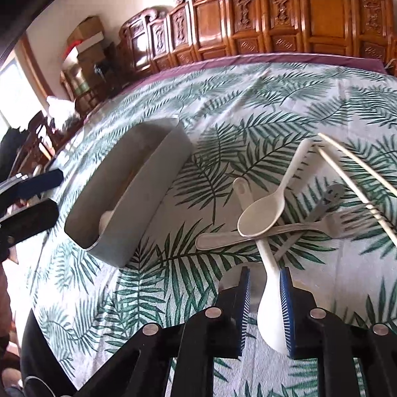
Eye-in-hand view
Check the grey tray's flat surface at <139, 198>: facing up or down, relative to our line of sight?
down

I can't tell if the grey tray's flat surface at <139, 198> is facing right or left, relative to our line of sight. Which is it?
right

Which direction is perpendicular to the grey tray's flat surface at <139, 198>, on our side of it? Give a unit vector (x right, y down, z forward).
x=0.82, y=0.16, z=-0.55

